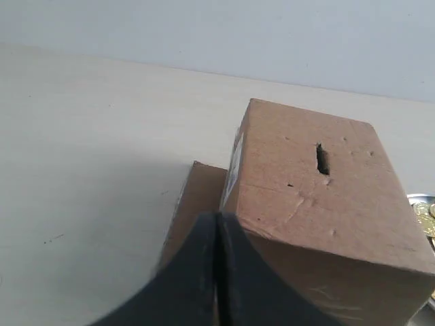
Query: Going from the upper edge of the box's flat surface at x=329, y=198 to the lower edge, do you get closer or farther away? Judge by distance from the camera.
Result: Closer.
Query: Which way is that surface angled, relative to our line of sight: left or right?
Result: Right.
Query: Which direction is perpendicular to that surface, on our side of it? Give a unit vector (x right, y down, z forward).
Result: [0.16, -0.78, -0.61]
